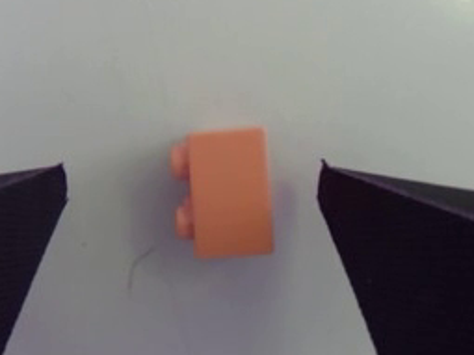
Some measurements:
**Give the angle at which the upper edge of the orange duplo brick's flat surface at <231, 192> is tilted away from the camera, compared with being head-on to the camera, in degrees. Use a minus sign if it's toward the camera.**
-8

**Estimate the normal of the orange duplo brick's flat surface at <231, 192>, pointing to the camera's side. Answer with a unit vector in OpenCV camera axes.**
[0.01, 0.11, -0.99]

